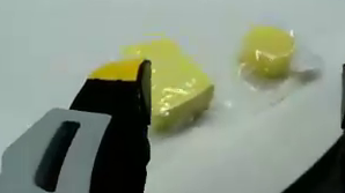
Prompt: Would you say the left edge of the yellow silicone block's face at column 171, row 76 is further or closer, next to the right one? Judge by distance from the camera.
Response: closer

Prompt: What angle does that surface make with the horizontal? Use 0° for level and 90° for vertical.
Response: 3°

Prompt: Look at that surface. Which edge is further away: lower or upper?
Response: the upper edge

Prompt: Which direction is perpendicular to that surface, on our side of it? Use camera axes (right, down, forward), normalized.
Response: x=0.17, y=-0.55, z=-0.82

